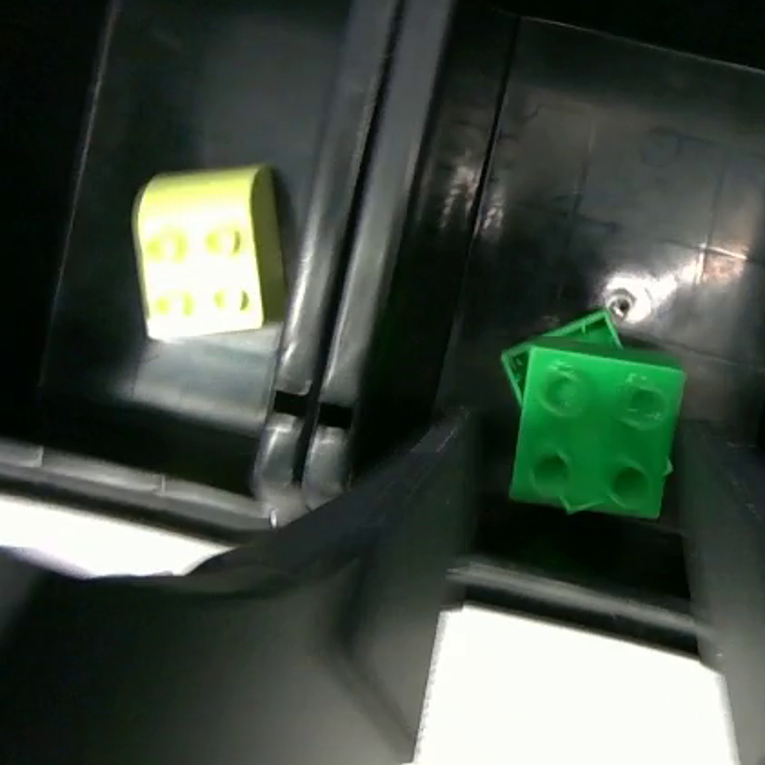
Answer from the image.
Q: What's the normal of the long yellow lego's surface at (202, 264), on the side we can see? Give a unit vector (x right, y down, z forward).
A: (-0.25, 0.10, -0.96)
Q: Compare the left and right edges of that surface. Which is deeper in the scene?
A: Left
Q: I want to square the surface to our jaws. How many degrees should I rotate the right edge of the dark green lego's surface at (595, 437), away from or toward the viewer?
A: Turn it away from the viewer by 2°
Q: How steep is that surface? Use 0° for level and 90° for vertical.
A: 4°
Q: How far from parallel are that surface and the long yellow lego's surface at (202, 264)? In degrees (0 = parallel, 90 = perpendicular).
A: 5°
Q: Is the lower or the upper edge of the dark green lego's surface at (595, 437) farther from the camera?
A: Lower
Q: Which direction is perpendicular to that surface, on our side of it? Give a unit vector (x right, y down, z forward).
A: (-0.32, 0.14, -0.94)
